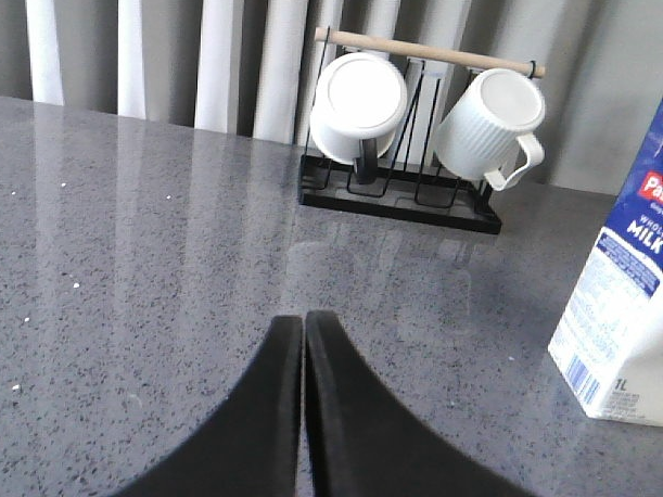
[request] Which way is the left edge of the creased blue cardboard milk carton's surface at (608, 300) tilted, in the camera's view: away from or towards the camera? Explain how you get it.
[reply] Normal (right, down, forward): (-0.98, -0.11, -0.15)
Result: Away from the camera
